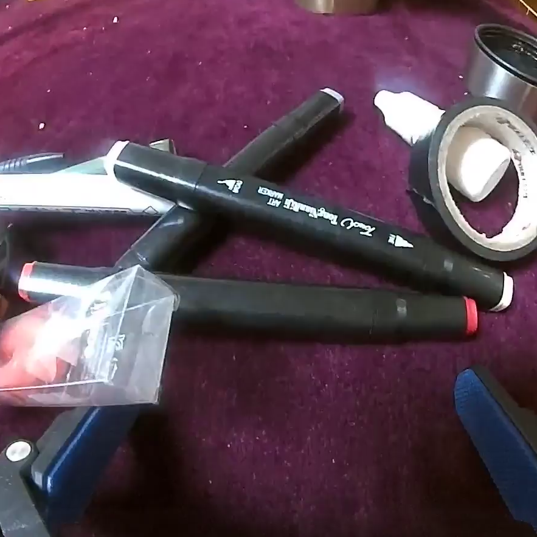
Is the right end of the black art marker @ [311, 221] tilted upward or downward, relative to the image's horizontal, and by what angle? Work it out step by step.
Ends: right [512, 296]; left [106, 156]
Result: 19 deg downward

